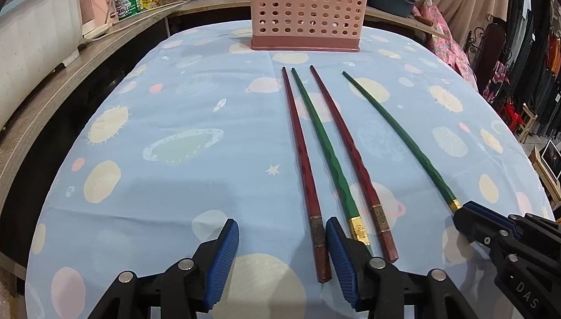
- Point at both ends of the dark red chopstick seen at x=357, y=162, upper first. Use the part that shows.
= x=310, y=65 and x=392, y=262
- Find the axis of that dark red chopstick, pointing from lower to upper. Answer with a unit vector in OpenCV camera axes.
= [-0.12, -0.76, 0.64]
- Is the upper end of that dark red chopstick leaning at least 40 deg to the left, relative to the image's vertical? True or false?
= false
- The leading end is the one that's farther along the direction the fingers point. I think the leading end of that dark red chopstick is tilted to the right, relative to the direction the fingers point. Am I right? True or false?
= false
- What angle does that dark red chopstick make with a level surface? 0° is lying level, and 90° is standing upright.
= 0 deg
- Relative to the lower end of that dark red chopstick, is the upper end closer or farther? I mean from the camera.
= farther
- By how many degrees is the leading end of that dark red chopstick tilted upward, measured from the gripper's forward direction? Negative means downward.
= 36
